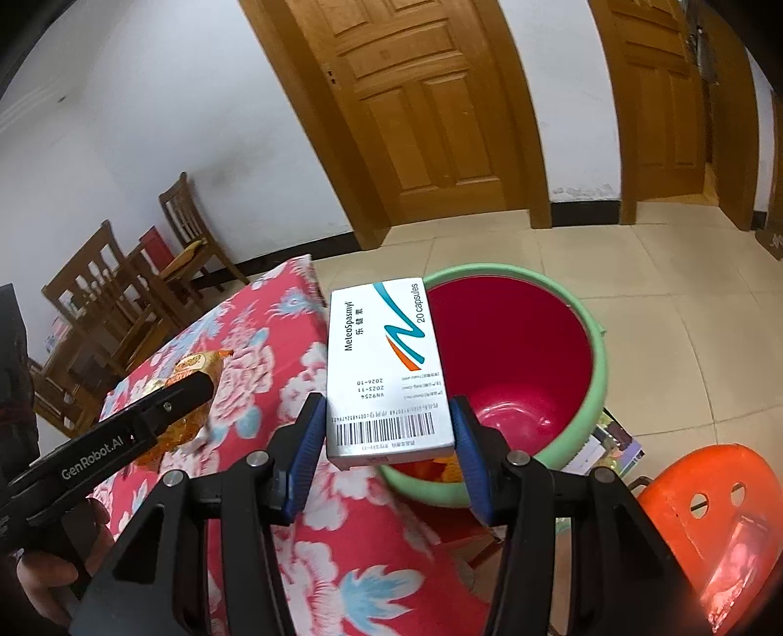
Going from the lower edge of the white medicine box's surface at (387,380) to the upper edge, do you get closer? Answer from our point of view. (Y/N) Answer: N
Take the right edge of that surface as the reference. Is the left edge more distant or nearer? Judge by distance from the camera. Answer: more distant
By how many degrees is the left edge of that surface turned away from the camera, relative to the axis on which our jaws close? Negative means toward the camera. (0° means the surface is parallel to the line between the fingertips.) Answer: 8
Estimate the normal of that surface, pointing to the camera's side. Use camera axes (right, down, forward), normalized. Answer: x=-0.13, y=-0.63, z=-0.77
